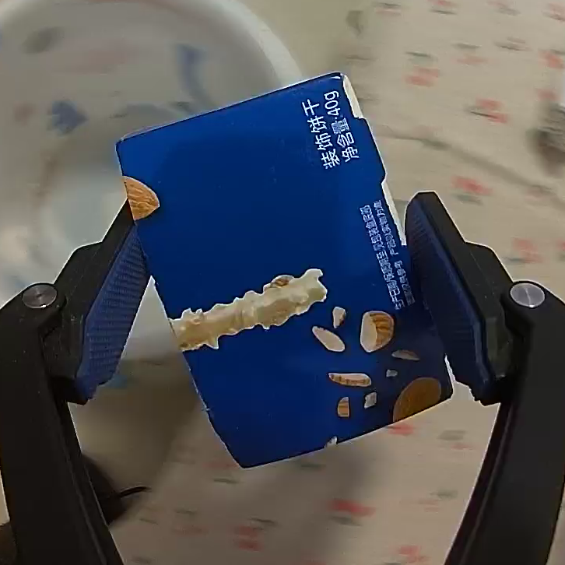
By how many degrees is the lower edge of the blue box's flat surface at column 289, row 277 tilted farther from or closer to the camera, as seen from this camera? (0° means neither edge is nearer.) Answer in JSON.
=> {"direction": "farther", "degrees": 5}
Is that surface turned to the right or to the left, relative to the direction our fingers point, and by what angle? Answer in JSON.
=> {"direction": "right", "degrees": 3}
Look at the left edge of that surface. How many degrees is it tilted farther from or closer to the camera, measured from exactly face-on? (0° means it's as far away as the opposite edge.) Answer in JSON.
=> {"direction": "closer", "degrees": 3}
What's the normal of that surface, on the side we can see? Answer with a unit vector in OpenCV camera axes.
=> [0.04, 0.09, -0.99]
